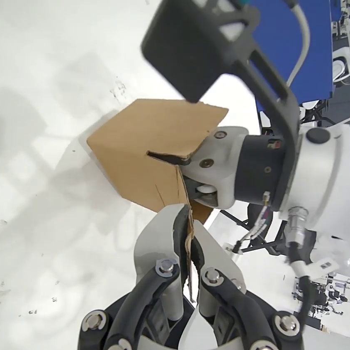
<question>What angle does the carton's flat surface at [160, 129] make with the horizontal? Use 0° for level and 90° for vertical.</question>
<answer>74 degrees</answer>
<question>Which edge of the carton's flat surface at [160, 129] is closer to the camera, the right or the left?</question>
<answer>The right edge</answer>
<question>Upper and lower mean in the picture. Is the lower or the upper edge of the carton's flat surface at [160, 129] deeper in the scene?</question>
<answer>The upper edge</answer>
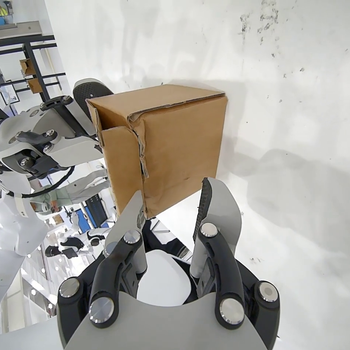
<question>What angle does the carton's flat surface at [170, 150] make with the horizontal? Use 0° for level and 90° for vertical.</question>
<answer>84 degrees</answer>
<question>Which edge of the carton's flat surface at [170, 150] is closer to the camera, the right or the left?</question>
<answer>The left edge</answer>
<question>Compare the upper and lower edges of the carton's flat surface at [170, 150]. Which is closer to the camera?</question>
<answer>The upper edge</answer>
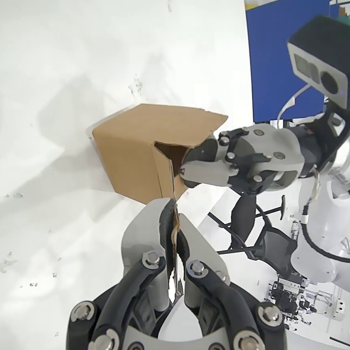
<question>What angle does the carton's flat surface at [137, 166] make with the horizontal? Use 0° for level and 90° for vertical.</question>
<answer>89 degrees</answer>
